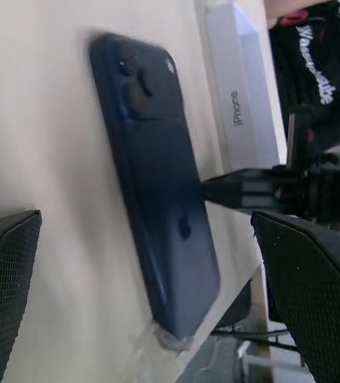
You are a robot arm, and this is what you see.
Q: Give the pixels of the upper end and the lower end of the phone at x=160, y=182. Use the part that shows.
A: x=122, y=28 and x=197, y=336
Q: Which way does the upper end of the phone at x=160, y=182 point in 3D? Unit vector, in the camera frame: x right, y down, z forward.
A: [-0.22, -0.95, -0.22]
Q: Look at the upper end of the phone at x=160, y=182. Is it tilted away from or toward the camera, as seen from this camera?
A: toward
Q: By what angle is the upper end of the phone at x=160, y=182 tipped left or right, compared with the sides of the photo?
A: 14 degrees left
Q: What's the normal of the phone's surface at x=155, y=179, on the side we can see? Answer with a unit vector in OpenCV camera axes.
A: [0.87, -0.09, -0.49]
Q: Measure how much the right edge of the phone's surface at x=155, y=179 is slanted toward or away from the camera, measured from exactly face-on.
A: 58 degrees away
